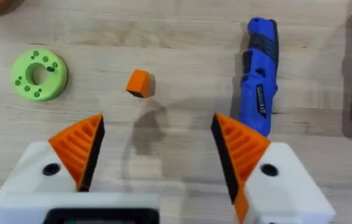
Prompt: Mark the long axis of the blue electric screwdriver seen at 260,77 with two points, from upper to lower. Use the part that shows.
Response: 266,16 and 254,134

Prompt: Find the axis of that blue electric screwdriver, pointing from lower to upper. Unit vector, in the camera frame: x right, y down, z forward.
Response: [0.14, -0.98, 0.11]

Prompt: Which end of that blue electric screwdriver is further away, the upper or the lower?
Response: upper

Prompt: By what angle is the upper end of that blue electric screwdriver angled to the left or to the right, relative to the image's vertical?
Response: right by 6 degrees

